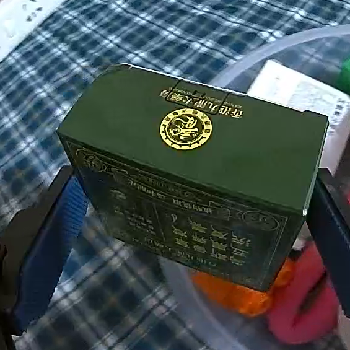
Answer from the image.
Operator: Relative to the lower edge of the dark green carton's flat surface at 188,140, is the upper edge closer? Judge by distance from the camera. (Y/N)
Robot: N
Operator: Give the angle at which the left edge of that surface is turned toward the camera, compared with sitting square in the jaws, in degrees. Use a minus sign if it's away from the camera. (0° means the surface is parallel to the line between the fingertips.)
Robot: -4
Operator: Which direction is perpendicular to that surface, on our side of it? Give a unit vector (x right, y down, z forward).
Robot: x=-0.09, y=-0.45, z=-0.89
